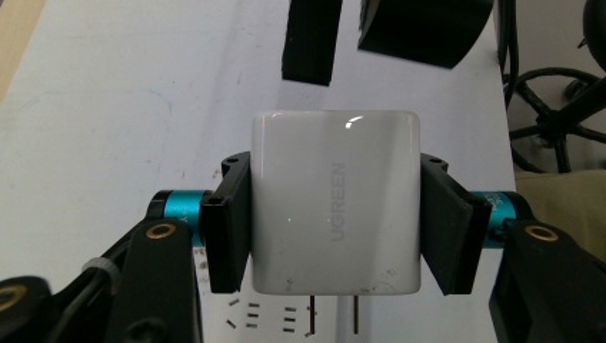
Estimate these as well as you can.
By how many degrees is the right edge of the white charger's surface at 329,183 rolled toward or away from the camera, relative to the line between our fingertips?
Toward by 3 degrees.

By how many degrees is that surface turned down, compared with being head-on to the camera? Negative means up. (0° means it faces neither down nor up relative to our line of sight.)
-1

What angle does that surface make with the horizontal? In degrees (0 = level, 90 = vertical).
15 degrees.

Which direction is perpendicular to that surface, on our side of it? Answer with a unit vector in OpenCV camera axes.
(-0.05, -0.06, -1.00)

